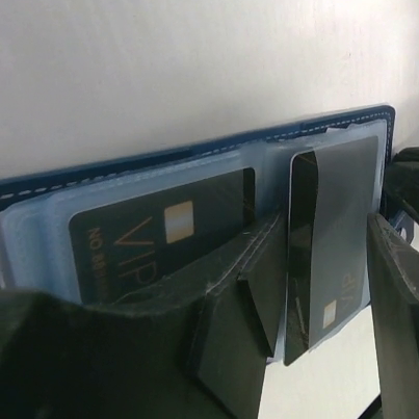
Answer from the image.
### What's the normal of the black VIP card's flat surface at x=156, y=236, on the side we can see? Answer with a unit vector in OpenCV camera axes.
[0.54, 0.30, -0.79]

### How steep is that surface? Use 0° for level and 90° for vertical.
3°.

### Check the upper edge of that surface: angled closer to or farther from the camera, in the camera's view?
Closer to the camera.

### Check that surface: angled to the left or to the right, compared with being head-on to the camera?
To the right.

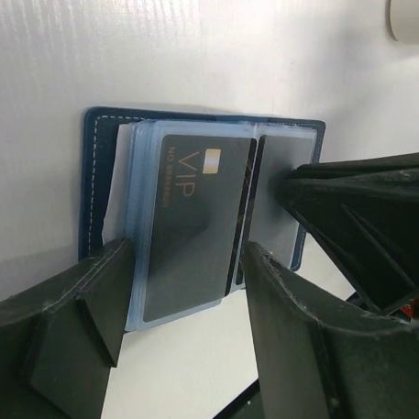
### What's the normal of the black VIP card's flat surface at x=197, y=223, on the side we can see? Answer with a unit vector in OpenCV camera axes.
[0.66, 0.33, -0.67]

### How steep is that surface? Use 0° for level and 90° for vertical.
0°.

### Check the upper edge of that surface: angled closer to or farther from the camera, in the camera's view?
Closer to the camera.

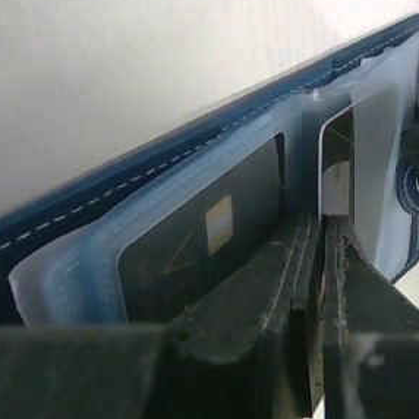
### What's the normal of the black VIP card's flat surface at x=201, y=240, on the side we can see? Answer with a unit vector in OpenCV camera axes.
[0.75, 0.21, -0.63]

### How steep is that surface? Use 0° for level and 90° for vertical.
7°.

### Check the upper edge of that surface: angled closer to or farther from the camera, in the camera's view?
Closer to the camera.

